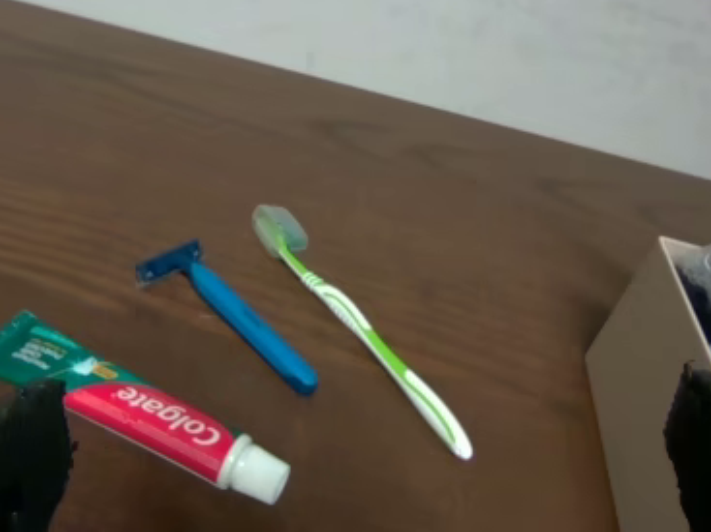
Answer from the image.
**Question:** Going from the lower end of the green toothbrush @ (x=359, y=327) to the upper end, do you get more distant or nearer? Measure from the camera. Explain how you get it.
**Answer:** Ends: upper (x=253, y=210); lower (x=473, y=453)
Axis, lower to upper (right, down, forward): [-0.60, -0.61, 0.51]
Result: More distant.

